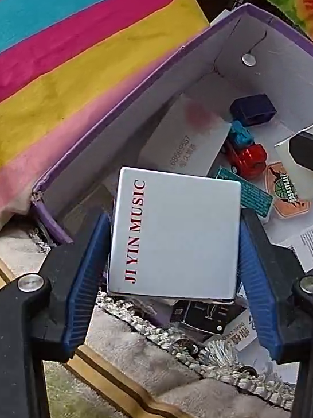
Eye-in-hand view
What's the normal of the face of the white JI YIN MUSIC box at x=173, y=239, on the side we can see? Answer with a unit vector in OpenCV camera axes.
(0.15, -0.15, -0.98)
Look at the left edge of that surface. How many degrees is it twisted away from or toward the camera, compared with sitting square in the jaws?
10° toward the camera
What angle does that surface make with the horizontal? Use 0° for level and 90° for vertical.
10°
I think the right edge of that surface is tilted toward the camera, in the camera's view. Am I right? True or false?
False
